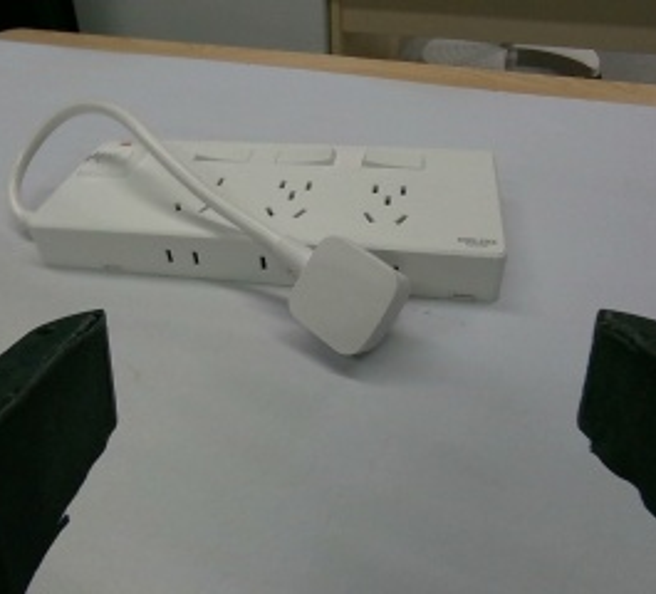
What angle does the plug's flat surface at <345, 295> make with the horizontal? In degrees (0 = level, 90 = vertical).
53 degrees.

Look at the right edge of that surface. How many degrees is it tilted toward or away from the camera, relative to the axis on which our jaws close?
Toward by 30 degrees.

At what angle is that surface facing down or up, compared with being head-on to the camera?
Down by 2 degrees.

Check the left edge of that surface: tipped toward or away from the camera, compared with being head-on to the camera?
Away.

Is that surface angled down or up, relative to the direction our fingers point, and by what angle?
Up by 16 degrees.

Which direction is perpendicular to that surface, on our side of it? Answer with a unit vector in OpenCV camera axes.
x=-0.44, y=0.03, z=-0.90

